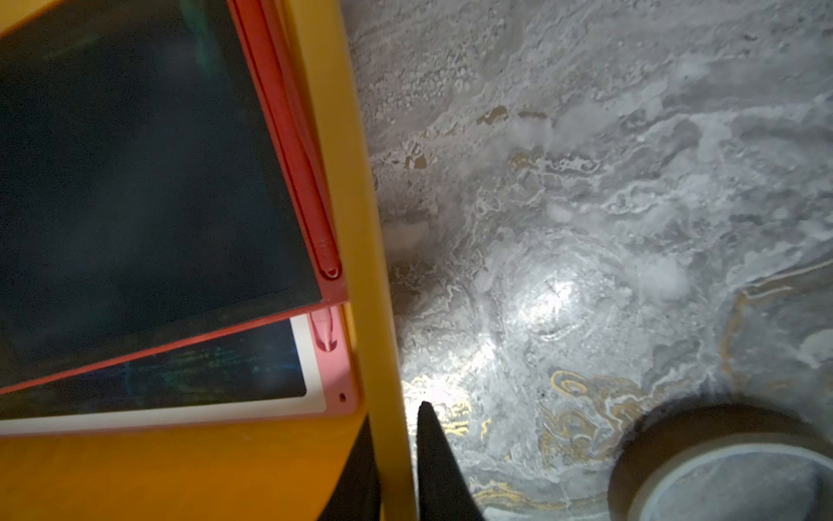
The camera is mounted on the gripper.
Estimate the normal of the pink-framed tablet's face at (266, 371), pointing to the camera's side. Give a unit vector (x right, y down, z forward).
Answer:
[-0.15, 0.23, -0.96]
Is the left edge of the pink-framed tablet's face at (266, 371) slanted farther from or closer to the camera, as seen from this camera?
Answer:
Farther.
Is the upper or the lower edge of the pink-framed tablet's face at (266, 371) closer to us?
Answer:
Upper.
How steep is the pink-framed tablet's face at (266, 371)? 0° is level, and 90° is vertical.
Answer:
4°.
